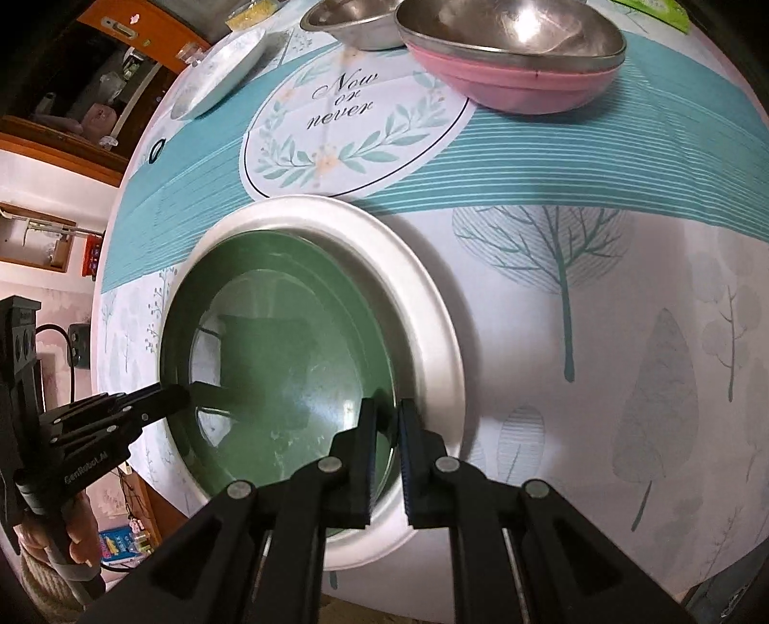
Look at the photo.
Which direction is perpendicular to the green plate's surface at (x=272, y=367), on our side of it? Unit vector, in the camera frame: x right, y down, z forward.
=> [-0.32, -0.10, -0.94]
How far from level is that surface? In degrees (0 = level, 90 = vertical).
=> 2 degrees.
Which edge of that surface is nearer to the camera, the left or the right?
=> Right.
